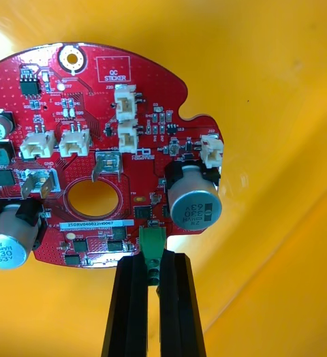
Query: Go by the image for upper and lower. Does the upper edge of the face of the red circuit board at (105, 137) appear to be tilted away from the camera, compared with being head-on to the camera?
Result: Nope.
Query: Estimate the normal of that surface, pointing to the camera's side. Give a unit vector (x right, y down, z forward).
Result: (0.12, 0.54, -0.83)
